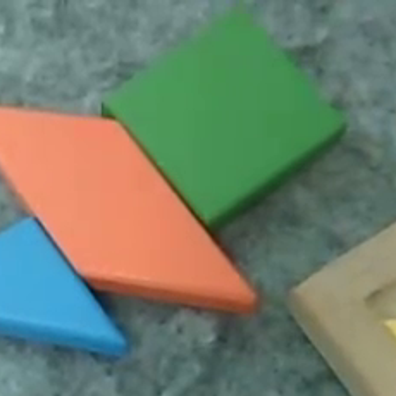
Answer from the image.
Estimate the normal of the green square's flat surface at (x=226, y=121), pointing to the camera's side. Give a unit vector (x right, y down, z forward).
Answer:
(0.16, -0.41, -0.90)
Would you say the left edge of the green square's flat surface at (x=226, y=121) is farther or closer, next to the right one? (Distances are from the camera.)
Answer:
Closer.
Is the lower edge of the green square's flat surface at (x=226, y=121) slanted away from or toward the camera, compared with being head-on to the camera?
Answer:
Toward.
